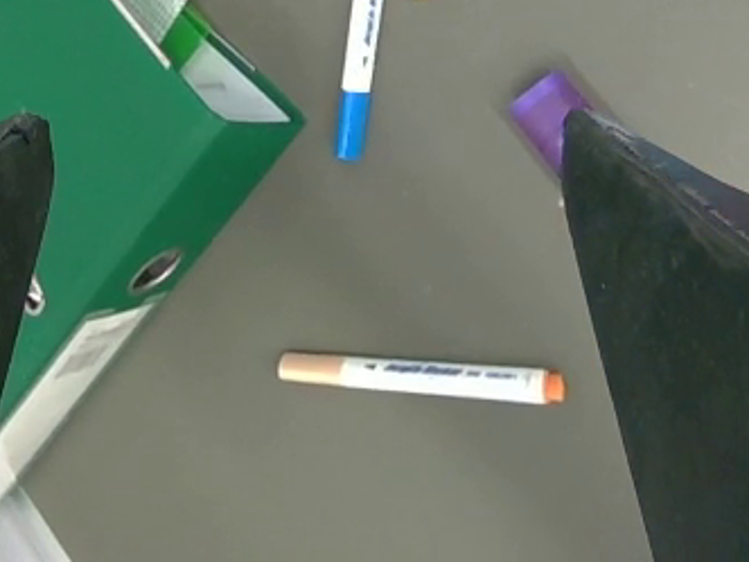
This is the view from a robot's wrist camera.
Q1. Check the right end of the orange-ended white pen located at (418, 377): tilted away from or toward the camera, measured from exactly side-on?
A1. Toward.

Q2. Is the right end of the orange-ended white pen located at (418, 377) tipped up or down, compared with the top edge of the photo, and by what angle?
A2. 4 deg down.

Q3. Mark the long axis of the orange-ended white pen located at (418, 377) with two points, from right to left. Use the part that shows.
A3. (564, 389) and (278, 366)

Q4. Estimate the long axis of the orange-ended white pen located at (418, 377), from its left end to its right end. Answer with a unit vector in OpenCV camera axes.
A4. (0.94, 0.02, -0.35)

